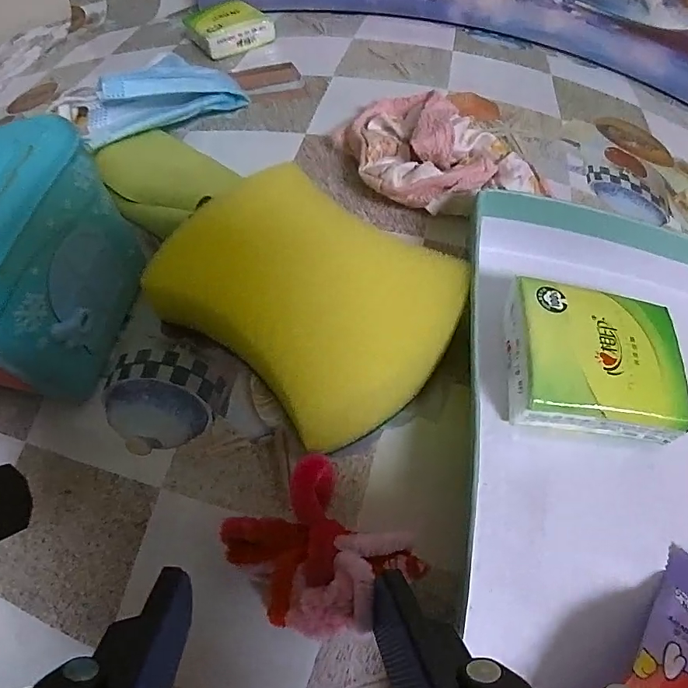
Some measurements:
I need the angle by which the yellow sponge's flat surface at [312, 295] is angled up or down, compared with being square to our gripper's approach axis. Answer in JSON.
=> {"direction": "up", "degrees": 30}
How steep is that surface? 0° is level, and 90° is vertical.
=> 1 deg
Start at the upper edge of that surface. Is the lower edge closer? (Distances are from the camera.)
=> yes
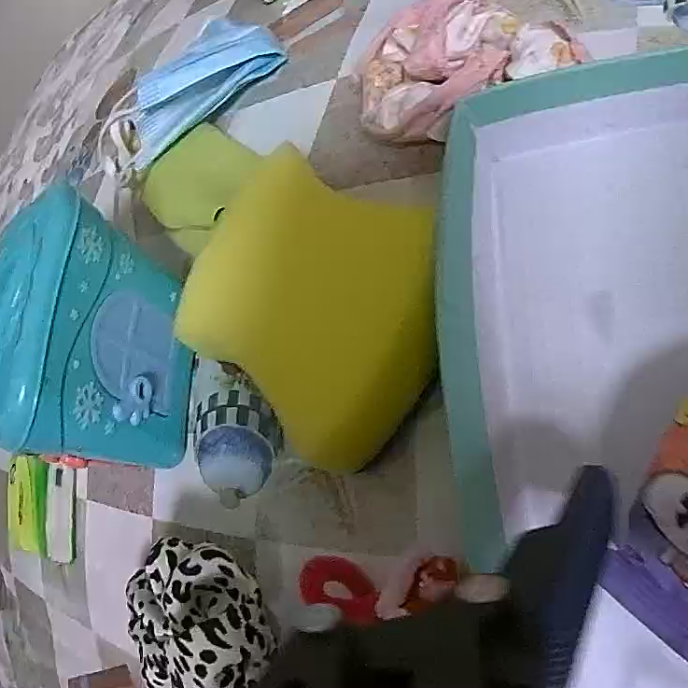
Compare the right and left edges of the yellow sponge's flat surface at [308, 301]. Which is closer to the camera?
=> right
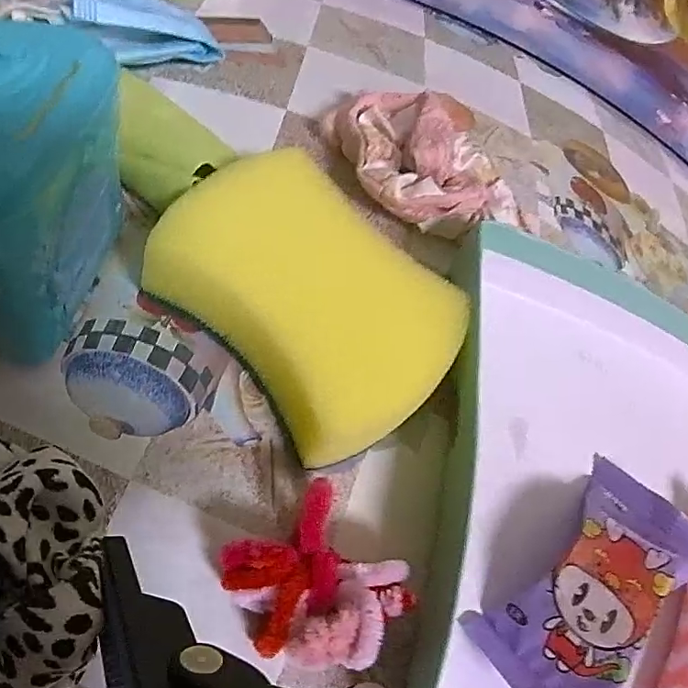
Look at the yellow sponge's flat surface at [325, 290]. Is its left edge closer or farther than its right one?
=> closer
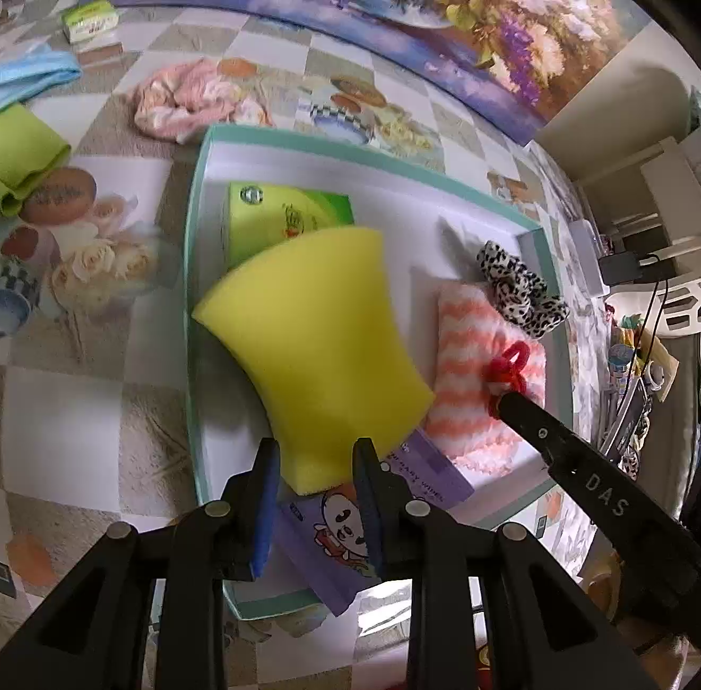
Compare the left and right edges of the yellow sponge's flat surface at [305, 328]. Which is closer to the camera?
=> left
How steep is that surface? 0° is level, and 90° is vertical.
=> 13 deg
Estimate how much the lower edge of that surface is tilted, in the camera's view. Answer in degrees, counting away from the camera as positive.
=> 0
